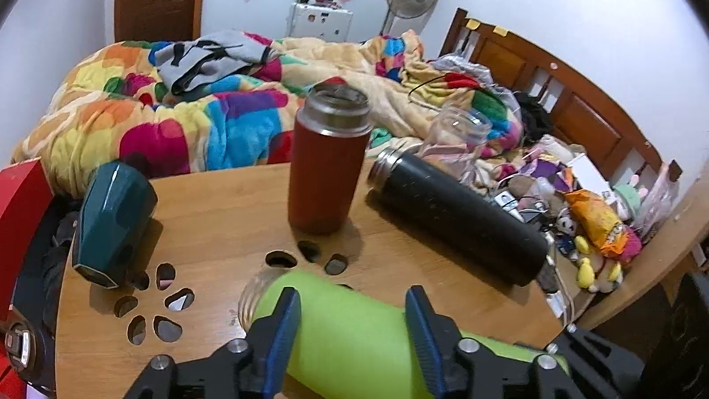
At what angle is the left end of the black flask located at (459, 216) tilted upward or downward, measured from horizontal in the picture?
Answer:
Up by 33 deg
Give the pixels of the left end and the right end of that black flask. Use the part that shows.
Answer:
(373, 164) and (540, 273)
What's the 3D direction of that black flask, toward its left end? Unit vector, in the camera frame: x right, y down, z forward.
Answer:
x=-0.82, y=-0.51, z=0.25
